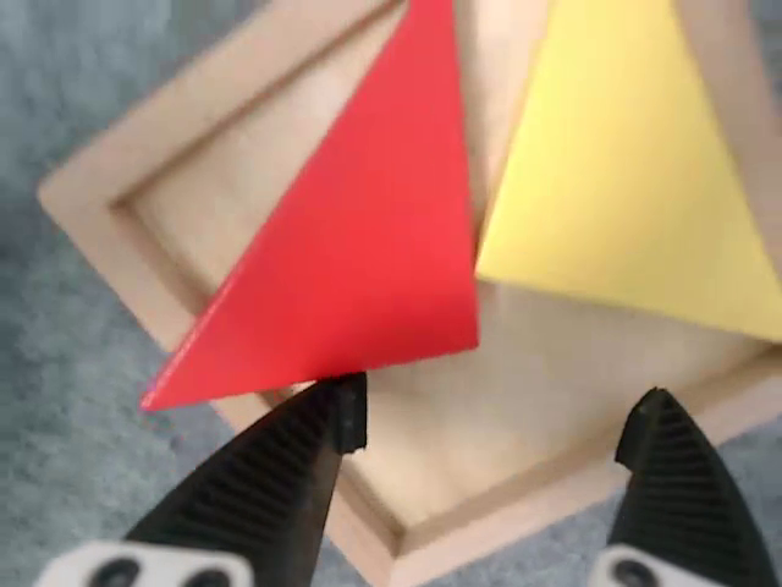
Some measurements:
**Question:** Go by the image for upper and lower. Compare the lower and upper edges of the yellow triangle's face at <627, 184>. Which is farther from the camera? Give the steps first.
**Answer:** Normal (right, down, forward): (0.00, 0.33, -0.94)
Result: Lower

